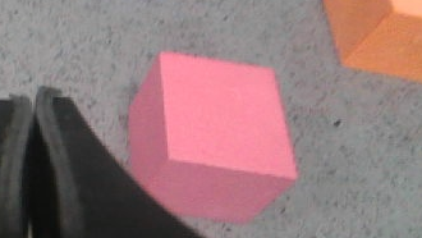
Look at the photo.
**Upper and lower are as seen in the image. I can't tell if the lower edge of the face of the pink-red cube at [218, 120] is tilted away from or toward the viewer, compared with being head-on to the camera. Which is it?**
Toward

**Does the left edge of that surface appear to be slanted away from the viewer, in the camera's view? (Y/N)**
N

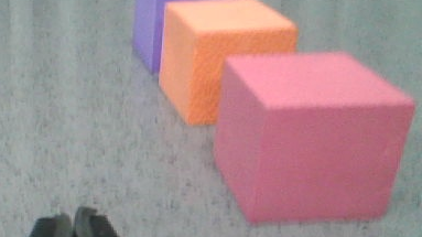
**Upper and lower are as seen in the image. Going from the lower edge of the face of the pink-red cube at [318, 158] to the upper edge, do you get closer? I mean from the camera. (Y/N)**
Y

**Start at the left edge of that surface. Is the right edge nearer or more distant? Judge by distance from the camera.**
More distant

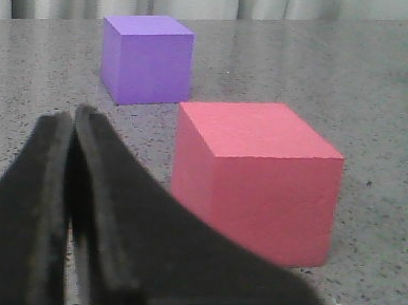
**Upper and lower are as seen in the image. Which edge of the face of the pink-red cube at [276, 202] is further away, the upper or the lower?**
The lower edge

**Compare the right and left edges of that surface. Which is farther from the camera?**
The right edge

